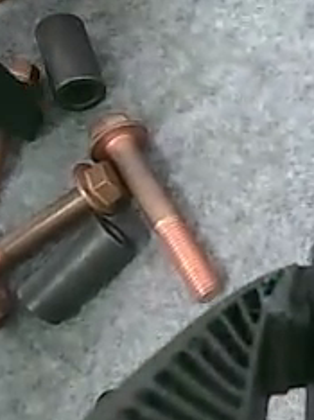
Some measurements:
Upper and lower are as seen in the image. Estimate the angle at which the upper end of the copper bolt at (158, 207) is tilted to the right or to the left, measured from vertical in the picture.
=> to the left by 31°
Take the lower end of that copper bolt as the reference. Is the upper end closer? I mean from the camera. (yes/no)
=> no
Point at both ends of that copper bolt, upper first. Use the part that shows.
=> (103, 117) and (211, 295)
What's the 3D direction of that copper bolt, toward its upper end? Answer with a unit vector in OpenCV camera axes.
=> [-0.43, -0.74, 0.51]
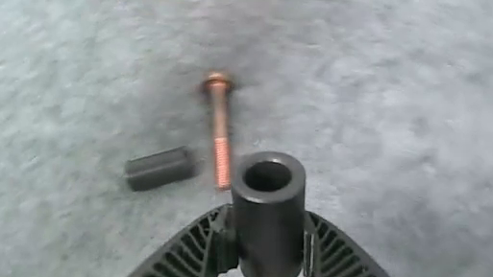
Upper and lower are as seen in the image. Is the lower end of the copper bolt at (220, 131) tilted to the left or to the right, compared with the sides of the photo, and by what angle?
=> to the right by 4°
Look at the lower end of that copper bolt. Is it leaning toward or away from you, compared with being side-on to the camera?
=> toward me
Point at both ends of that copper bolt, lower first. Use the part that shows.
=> (223, 189) and (216, 72)
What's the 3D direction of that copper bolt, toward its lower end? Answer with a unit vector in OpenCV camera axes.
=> [0.08, 0.90, -0.43]
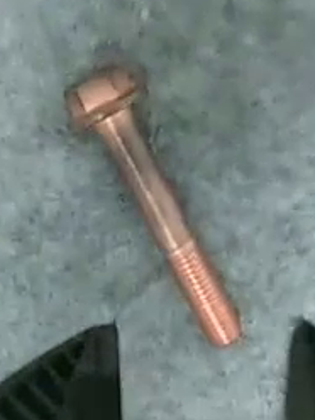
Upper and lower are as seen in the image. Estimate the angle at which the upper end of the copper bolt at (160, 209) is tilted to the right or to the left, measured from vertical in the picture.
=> to the left by 28°
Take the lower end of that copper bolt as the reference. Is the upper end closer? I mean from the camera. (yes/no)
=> yes
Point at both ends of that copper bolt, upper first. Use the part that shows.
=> (89, 75) and (231, 343)
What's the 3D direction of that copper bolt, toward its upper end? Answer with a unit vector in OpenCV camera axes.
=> [-0.46, -0.86, -0.23]
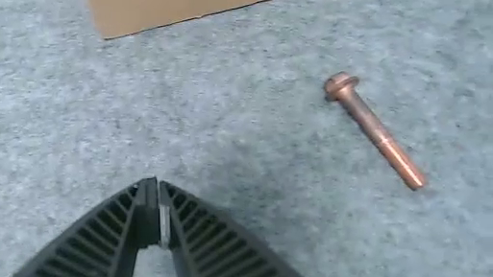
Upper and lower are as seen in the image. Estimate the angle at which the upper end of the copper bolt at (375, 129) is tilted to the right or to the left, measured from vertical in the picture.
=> to the left by 39°
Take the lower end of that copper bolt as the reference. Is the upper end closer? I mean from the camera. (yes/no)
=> no
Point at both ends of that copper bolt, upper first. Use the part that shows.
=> (332, 76) and (421, 187)
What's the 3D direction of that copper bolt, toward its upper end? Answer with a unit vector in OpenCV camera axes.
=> [-0.50, -0.80, 0.32]
